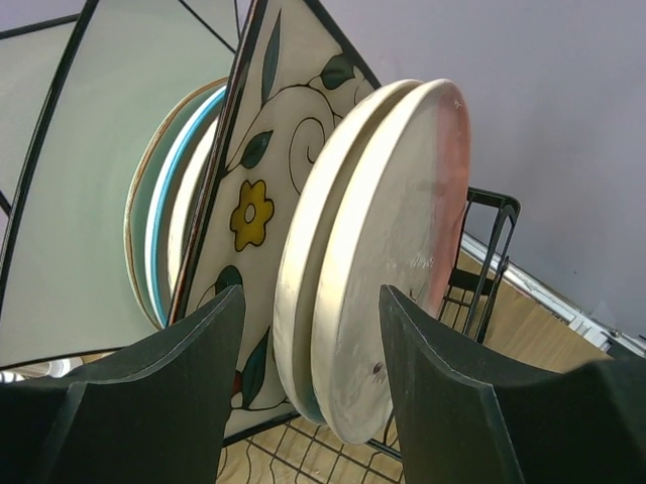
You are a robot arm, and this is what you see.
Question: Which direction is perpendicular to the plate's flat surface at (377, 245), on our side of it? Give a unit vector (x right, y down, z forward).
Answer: (0.87, 0.23, -0.43)

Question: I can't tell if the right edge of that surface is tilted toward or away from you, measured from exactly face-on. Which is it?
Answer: away

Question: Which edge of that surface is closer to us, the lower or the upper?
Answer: upper

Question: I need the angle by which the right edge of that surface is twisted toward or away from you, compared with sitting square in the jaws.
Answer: 61 degrees away

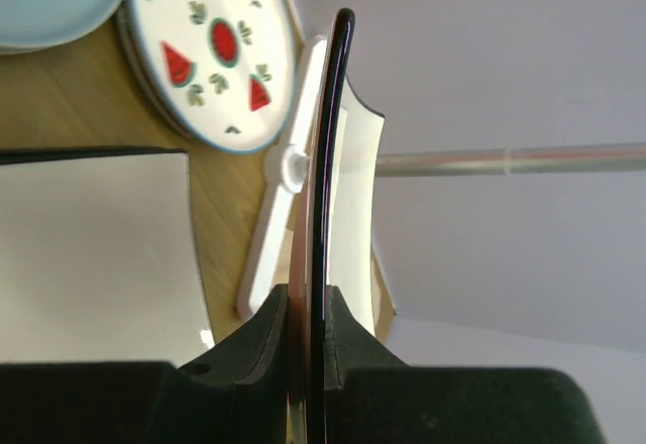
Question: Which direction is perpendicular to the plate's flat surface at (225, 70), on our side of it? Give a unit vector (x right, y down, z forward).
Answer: (0.87, 0.01, -0.48)

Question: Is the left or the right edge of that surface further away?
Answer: right

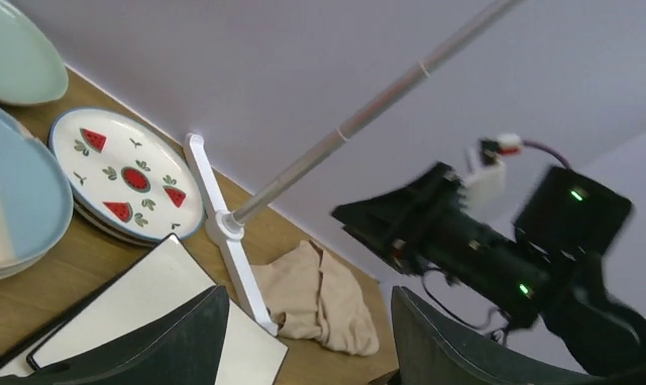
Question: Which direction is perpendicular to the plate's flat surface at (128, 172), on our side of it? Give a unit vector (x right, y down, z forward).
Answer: (0.76, -0.56, -0.33)

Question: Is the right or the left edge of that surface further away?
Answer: right

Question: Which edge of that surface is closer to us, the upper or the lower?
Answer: lower

